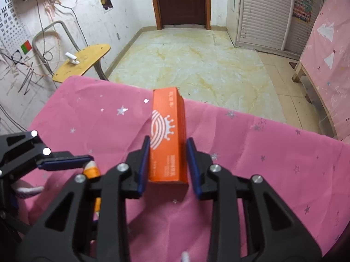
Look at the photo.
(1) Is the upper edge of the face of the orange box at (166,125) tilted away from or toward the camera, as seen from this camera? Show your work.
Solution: Normal (right, down, forward): (-0.19, -0.45, -0.87)
Result: Away
